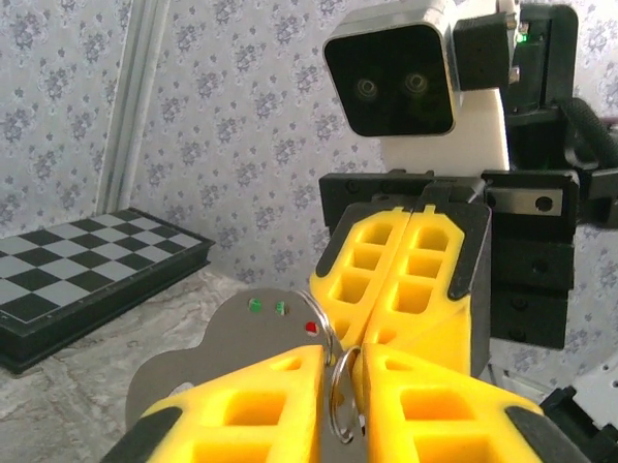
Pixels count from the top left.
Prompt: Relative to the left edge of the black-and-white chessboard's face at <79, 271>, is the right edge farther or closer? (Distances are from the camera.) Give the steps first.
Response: Normal (right, down, forward): x=0.29, y=-0.90, z=-0.31
Result: farther

